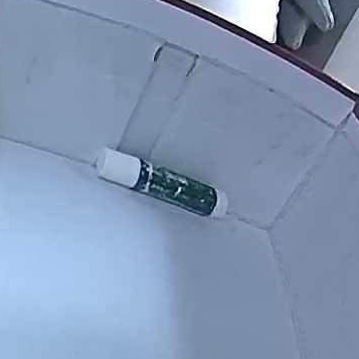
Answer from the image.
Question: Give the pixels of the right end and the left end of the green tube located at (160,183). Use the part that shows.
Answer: (225,210) and (94,160)

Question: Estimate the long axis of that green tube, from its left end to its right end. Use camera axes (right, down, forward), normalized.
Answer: x=0.88, y=0.29, z=0.37

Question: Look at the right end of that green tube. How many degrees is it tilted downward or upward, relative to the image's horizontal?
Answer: 21° down

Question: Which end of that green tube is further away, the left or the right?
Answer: right

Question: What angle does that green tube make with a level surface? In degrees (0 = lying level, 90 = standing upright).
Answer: 0°

